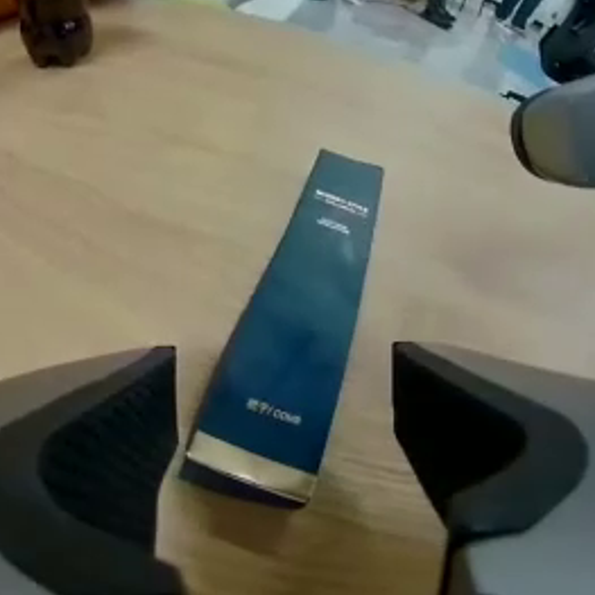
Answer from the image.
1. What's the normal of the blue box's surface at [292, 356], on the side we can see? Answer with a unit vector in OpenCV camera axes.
(0.21, -0.44, -0.87)
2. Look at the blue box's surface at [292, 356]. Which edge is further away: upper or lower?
Upper
